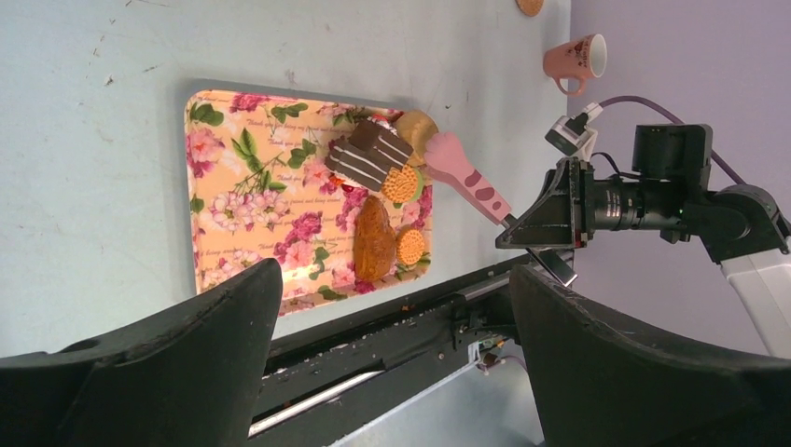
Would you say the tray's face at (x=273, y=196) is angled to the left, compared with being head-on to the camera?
no
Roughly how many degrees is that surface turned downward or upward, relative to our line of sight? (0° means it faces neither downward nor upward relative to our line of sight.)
3 degrees down
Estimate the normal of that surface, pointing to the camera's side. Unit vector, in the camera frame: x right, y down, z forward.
[0.67, 0.10, -0.74]
